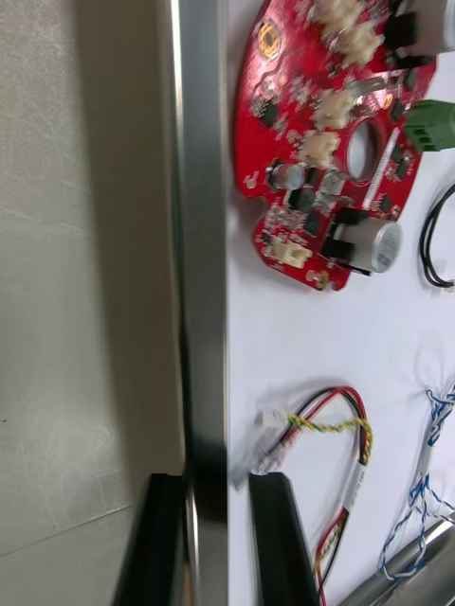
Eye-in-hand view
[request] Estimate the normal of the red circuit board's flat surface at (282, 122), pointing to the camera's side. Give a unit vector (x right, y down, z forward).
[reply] x=0.54, y=0.30, z=-0.79
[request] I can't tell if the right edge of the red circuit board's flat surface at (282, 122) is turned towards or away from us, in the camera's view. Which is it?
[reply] Away.
